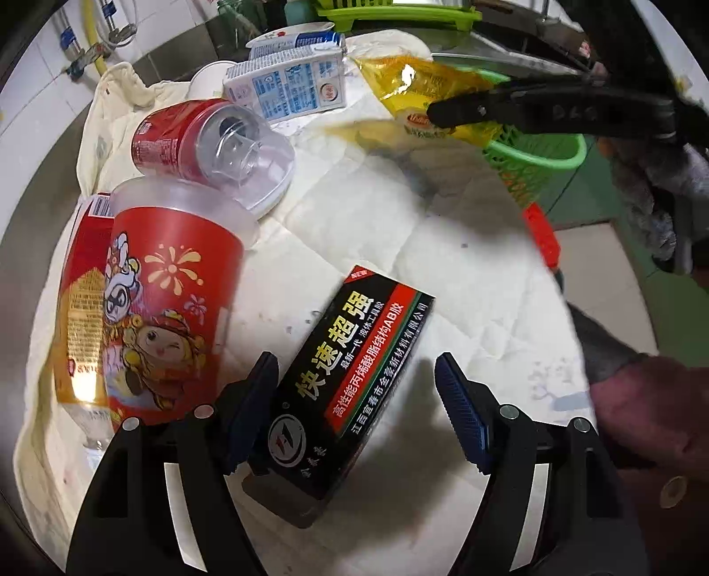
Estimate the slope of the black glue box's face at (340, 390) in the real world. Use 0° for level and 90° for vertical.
0°
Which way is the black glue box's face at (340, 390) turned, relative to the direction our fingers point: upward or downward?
Upward
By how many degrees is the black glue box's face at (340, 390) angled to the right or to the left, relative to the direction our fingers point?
6° to the left
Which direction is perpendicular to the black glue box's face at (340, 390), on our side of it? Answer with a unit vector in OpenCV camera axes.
[-0.07, -0.40, -0.91]
